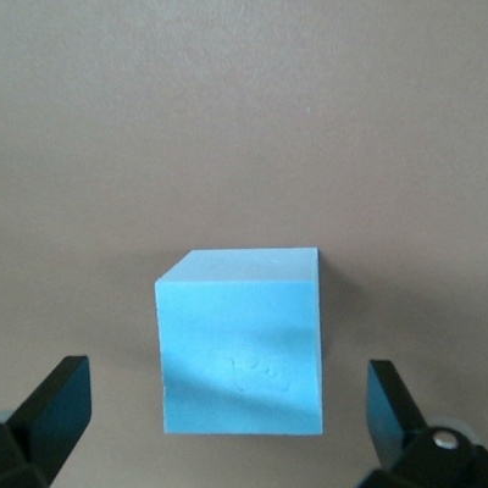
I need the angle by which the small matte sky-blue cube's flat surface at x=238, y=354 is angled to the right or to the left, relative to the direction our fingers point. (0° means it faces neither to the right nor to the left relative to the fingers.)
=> 6 degrees left
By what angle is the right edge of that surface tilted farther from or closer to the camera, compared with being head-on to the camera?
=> 10 degrees closer
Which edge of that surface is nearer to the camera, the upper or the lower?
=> upper
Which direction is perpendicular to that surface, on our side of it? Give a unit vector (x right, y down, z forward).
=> x=-0.15, y=0.15, z=-0.98
